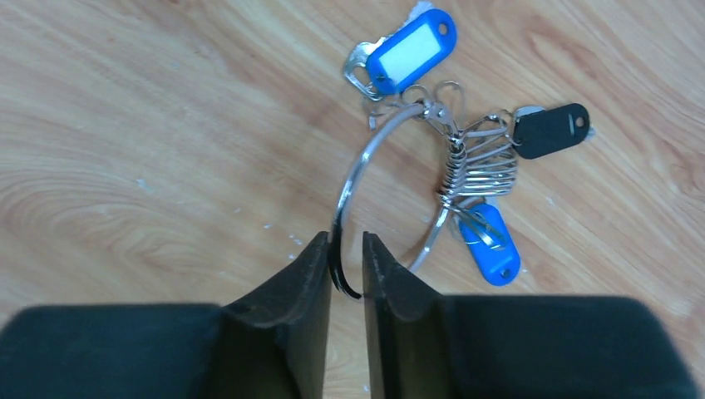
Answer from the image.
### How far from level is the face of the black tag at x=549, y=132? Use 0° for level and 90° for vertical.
5°

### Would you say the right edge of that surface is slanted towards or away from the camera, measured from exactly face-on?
away

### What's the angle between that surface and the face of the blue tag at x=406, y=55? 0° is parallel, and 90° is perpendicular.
12°

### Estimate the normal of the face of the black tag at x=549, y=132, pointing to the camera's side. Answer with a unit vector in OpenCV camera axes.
x=0.19, y=0.09, z=-0.98

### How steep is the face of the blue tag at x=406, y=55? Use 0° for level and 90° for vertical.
14°

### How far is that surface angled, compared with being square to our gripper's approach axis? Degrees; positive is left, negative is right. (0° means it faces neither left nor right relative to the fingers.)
-1

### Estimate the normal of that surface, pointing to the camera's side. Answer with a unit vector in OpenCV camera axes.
x=0.01, y=0.19, z=-0.98

